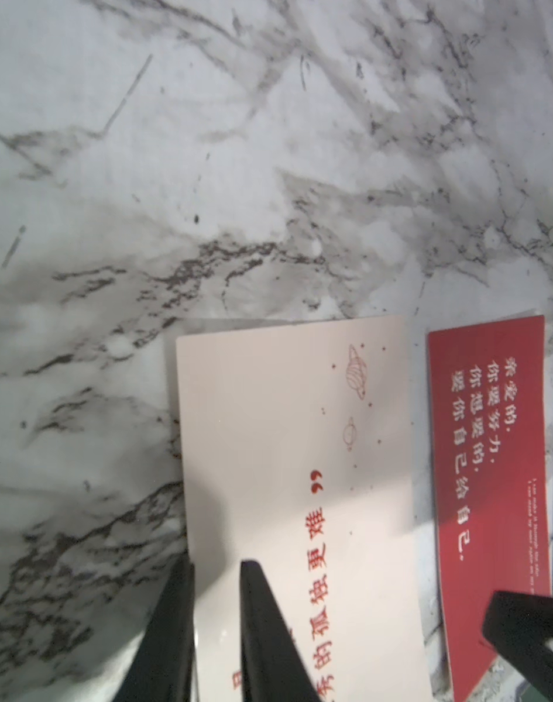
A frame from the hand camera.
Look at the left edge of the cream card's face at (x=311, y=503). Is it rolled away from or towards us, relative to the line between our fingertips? towards us
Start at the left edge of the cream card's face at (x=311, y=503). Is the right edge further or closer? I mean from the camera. further
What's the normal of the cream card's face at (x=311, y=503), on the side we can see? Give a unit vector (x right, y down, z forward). (0.65, 0.00, -0.76)
